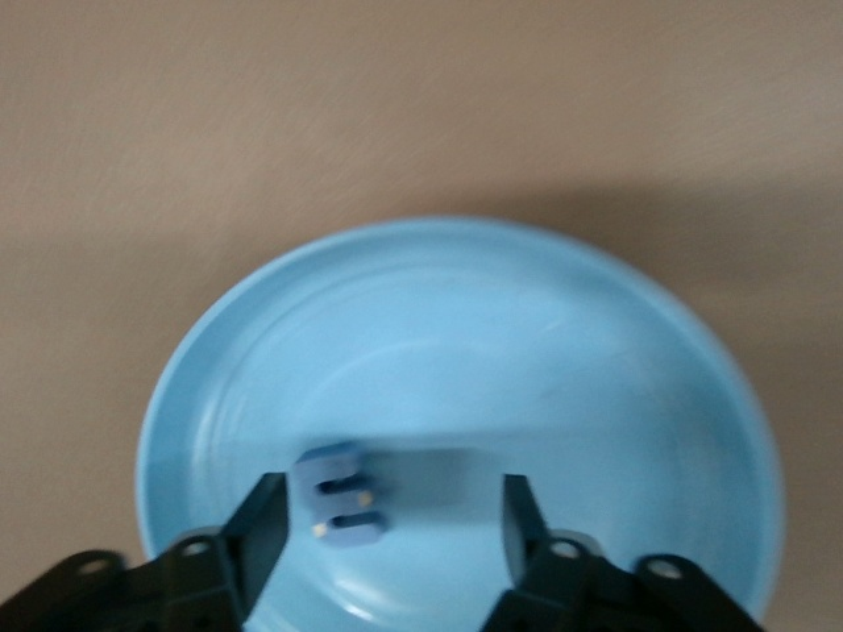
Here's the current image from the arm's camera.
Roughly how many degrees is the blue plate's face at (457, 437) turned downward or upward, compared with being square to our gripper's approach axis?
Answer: Downward by 8°.
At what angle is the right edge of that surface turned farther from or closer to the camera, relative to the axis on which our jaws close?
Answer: Closer to the camera by 6°.
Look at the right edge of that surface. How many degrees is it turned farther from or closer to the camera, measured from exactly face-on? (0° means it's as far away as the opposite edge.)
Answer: Closer to the camera by 3°.
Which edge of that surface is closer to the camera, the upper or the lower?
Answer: The upper edge.
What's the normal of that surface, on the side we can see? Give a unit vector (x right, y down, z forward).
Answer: x=-0.11, y=0.22, z=-0.97
